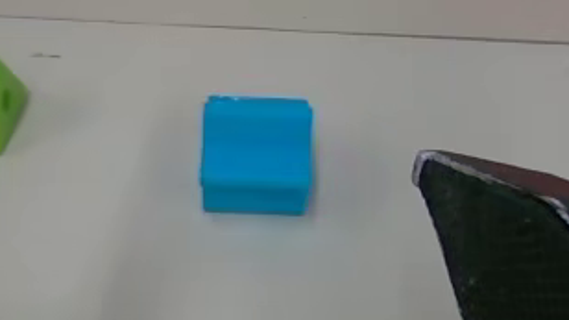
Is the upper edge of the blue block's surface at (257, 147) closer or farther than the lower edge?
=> Farther
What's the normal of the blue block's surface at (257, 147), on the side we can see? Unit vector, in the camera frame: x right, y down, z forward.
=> x=0.03, y=-0.17, z=-0.98
